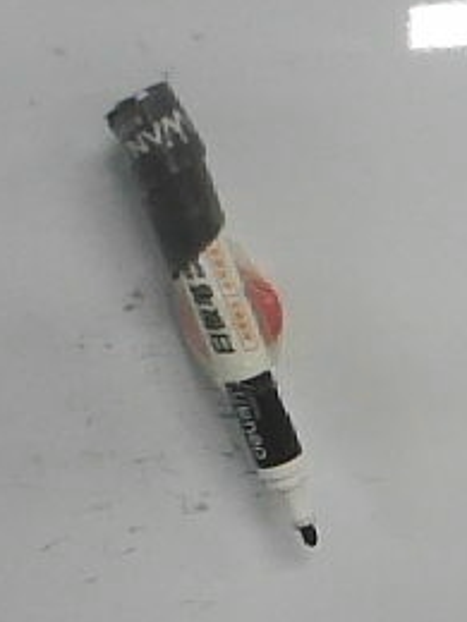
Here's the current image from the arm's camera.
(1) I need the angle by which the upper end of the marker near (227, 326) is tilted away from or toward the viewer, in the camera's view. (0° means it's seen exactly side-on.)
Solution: Toward by 14°.
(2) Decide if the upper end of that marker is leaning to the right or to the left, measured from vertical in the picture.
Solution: Left.
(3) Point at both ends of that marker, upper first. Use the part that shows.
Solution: (137, 89) and (310, 546)
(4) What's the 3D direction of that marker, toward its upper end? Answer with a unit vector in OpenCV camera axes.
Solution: x=-0.33, y=-0.92, z=-0.22
